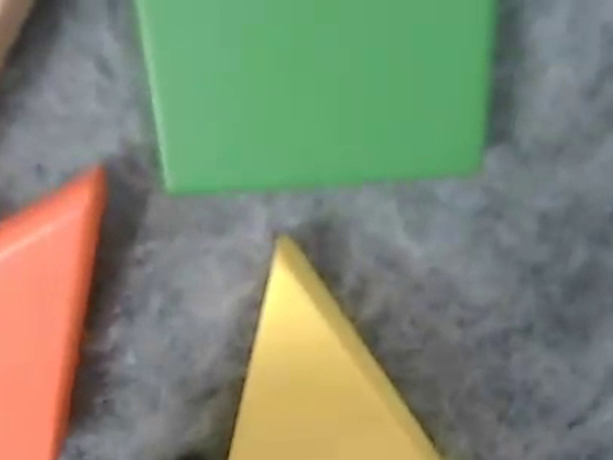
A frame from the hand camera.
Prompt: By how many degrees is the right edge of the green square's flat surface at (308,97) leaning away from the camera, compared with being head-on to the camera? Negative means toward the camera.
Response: 0

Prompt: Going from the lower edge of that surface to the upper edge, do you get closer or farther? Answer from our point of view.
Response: closer

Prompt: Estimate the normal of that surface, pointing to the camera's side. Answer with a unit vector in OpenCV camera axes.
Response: [-0.01, 0.41, -0.91]

